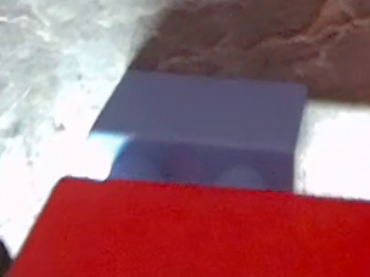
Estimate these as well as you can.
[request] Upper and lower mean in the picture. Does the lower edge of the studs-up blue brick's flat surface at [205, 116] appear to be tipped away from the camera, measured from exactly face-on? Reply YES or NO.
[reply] NO
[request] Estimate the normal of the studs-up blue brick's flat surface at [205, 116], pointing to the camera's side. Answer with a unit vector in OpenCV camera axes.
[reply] x=-0.04, y=-0.85, z=-0.52
